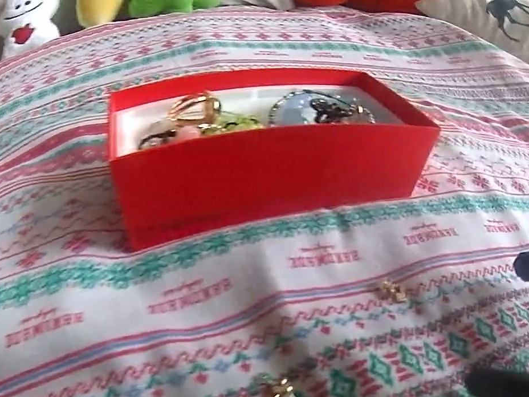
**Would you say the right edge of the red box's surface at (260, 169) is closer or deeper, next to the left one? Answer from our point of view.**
Deeper

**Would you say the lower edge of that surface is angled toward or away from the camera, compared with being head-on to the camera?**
Away

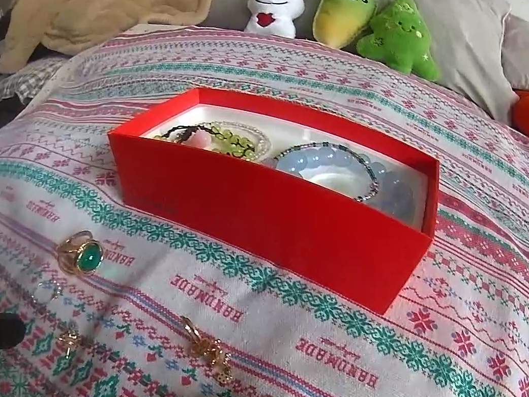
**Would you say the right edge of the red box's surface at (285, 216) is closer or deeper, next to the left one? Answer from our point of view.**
Closer

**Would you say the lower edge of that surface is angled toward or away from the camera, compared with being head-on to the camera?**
Away

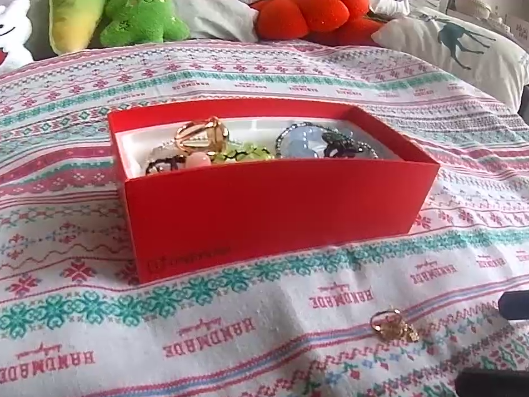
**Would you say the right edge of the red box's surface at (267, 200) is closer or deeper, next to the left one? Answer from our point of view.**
Deeper

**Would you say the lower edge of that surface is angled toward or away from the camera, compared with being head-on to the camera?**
Away

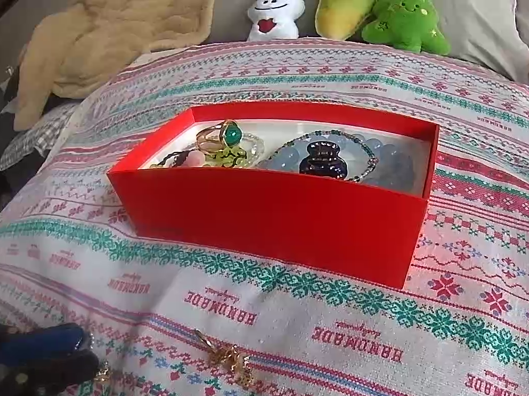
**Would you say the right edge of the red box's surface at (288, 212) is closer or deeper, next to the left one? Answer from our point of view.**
Closer

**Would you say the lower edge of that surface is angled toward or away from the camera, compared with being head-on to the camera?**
Away

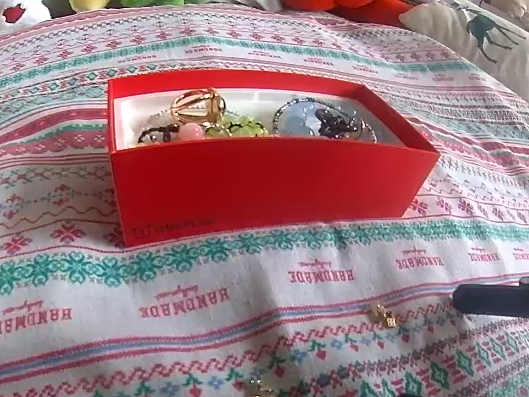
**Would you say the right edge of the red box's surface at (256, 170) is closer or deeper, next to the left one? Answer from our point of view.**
Deeper

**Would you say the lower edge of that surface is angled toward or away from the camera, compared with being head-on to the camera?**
Away

